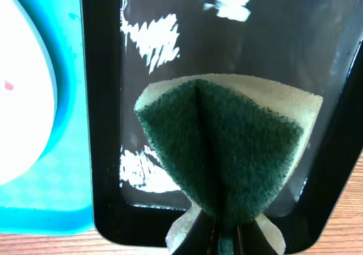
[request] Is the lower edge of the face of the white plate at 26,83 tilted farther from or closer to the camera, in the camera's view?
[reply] Farther.
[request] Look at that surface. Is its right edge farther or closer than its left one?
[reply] Closer.
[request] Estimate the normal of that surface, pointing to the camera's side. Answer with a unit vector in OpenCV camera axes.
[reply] (-0.09, 0.41, -0.91)
